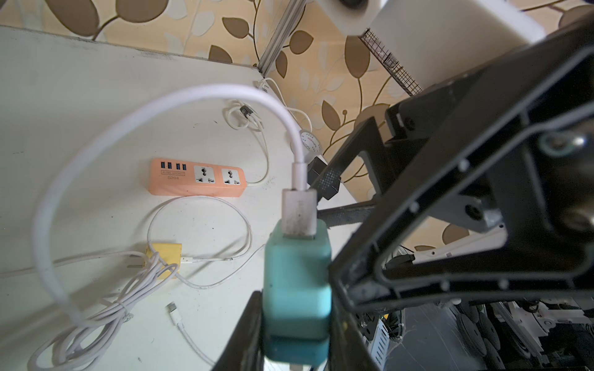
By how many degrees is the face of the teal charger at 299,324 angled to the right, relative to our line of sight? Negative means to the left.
-1
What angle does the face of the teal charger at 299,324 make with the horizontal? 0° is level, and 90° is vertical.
54 degrees
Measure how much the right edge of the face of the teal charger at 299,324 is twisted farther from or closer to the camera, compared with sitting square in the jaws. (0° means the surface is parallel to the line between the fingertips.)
closer to the camera by 2 degrees
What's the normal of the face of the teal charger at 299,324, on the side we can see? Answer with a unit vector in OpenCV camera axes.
[-0.03, 0.04, -1.00]
